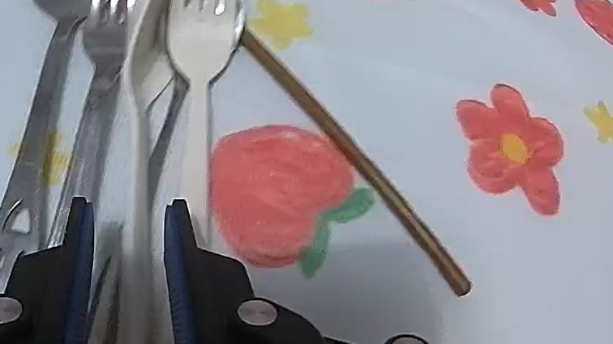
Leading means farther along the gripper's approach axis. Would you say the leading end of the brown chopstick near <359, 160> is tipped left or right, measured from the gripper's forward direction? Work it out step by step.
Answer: Ends: upper <240, 31>; lower <468, 293>
Axis, lower to upper (right, down, forward): [-0.64, -0.74, 0.21]
Fingers: [-0.33, -0.40, 0.85]
Result: Left
